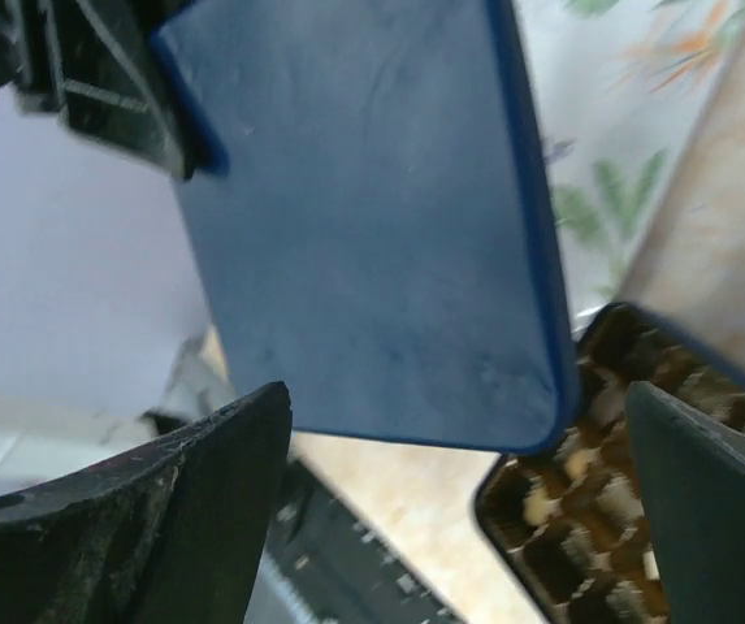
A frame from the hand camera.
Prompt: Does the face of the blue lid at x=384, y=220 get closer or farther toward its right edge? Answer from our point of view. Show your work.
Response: Normal (right, down, forward): [-0.69, 0.25, -0.68]
Result: Closer.

